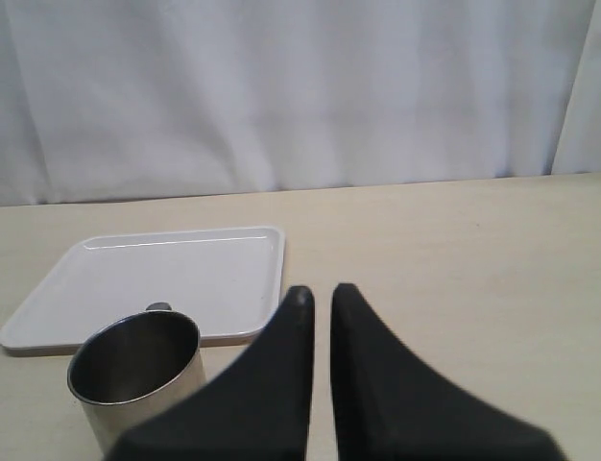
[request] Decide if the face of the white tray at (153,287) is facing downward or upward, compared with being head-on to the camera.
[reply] up
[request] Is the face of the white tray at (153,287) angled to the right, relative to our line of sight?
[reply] no
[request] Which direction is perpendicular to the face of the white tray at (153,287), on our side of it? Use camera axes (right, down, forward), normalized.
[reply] x=-0.08, y=-0.87, z=-0.48
